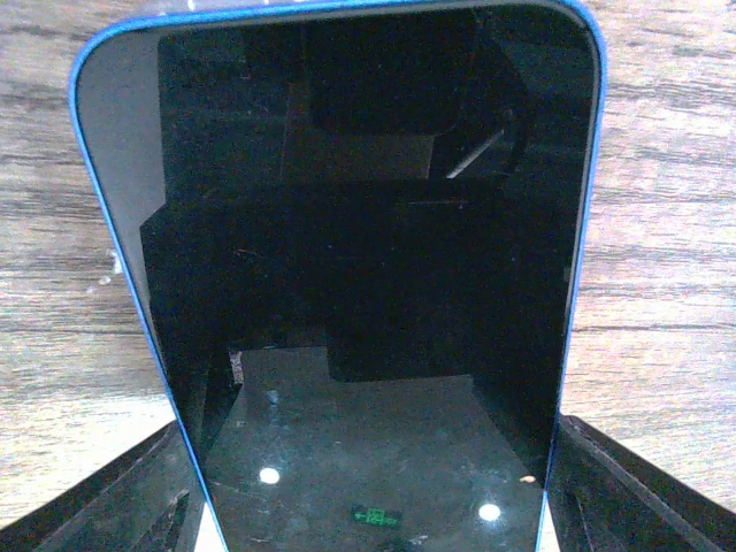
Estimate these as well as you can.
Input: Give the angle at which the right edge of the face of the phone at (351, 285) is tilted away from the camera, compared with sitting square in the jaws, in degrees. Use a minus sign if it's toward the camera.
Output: 3
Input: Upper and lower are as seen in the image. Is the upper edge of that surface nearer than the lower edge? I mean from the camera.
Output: yep
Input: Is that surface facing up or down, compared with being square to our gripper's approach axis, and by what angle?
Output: 0°
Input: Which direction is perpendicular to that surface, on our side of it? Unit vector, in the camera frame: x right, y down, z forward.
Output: x=0.03, y=0.41, z=-0.91
